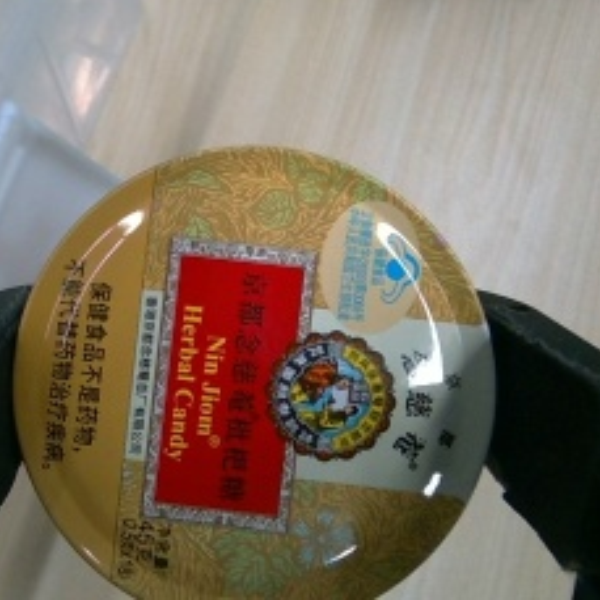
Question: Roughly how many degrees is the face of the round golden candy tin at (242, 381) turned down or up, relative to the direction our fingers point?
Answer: Up by 20°.

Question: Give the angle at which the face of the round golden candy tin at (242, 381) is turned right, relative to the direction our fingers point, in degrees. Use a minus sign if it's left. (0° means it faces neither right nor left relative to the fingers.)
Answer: -2

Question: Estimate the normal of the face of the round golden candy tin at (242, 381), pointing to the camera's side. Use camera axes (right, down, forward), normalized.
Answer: (0.16, -0.02, -0.99)

